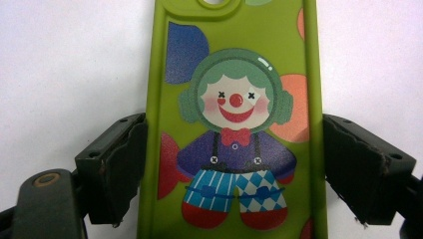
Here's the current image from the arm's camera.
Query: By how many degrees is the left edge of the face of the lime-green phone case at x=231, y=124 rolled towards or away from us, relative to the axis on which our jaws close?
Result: away from us by 1°
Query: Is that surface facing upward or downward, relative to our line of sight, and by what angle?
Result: upward by 8°
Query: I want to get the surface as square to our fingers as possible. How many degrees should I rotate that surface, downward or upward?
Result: turn it downward by 27°
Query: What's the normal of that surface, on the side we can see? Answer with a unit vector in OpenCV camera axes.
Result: (-0.01, -0.16, -0.99)
